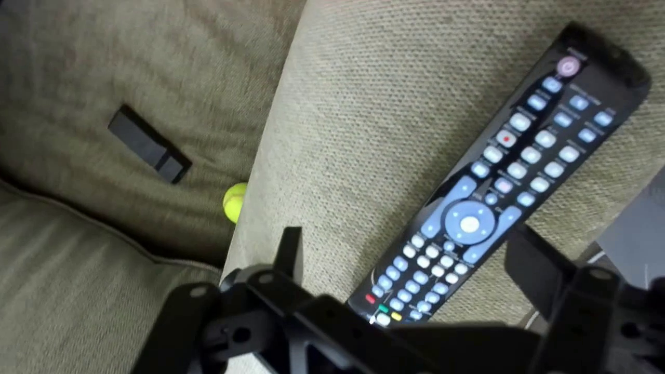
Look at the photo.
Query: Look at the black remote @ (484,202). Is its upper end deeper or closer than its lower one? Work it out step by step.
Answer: Ends: upper (625,49); lower (370,327)
Axis, lower to upper (right, down, forward): (0.52, -0.76, -0.39)
Result: Closer
